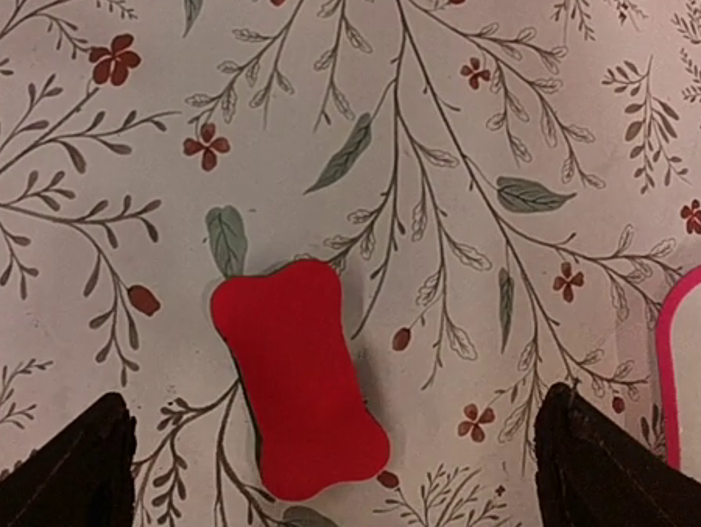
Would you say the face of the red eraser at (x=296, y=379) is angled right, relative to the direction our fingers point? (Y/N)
Y
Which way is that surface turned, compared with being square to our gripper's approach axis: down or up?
up
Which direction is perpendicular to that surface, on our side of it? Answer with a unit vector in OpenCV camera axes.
x=0.16, y=-0.06, z=-0.98
